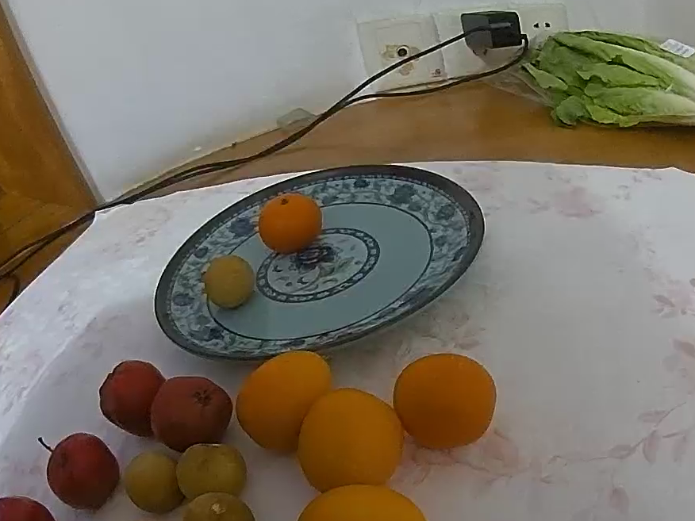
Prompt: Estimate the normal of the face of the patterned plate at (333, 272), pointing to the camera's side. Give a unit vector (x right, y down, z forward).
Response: [-0.23, -0.81, -0.54]

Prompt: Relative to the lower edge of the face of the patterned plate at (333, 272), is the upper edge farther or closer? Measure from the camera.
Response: Farther

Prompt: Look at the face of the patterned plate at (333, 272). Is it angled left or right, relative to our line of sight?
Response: Left

